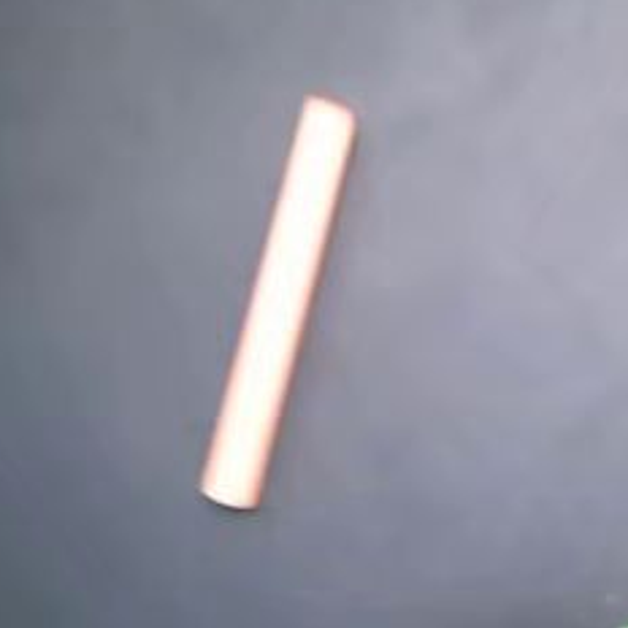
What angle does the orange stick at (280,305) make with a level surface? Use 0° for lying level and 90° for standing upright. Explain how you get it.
Ends: lower (224,506); upper (335,101)
Axis, upper to lower (right, down, forward): [-0.27, 0.95, 0.13]
Up: [-0.34, 0.03, -0.94]
Result: 0°

